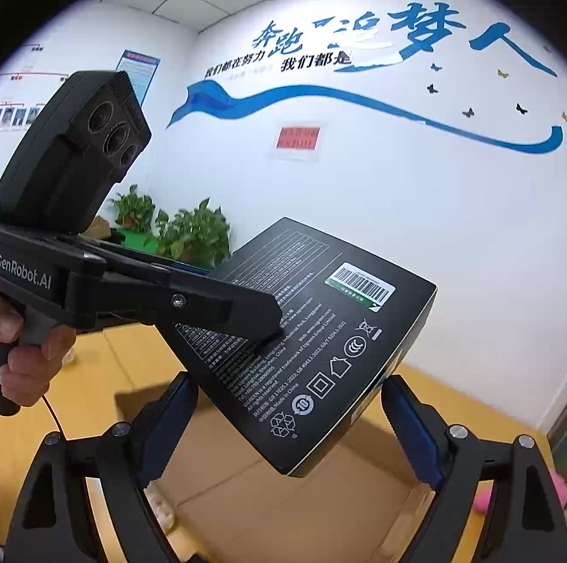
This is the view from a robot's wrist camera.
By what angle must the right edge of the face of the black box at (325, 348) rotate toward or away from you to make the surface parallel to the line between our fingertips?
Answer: turn it away from me by 10 degrees
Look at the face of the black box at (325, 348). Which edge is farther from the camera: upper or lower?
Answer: upper
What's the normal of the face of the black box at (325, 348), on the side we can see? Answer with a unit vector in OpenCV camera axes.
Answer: [-0.18, -0.64, -0.75]
